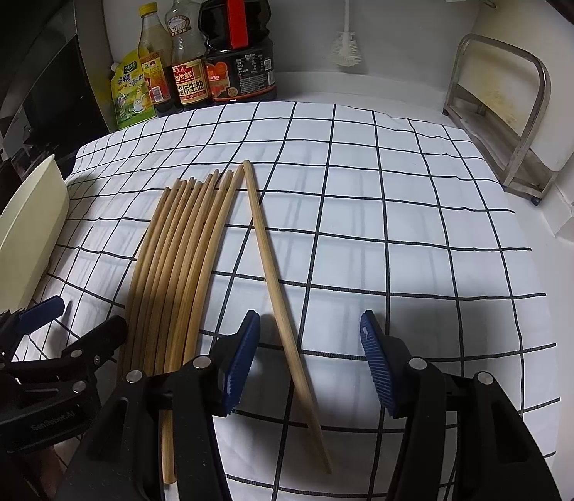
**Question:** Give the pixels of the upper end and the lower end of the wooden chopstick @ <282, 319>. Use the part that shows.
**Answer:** <246, 160> and <331, 473>

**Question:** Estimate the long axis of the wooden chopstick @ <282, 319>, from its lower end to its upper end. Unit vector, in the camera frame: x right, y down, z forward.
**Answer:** [-0.24, -0.79, 0.57]

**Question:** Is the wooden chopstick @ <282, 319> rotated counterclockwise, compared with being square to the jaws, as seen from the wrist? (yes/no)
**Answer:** yes

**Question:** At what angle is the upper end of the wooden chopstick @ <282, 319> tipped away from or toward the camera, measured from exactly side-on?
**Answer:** away by 32 degrees

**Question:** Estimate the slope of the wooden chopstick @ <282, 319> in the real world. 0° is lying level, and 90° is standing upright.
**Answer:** 0 degrees

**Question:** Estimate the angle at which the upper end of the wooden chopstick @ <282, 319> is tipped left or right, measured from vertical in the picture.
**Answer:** left by 15 degrees

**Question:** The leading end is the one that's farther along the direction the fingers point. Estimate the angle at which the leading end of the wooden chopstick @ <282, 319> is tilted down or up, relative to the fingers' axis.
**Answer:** up by 44 degrees

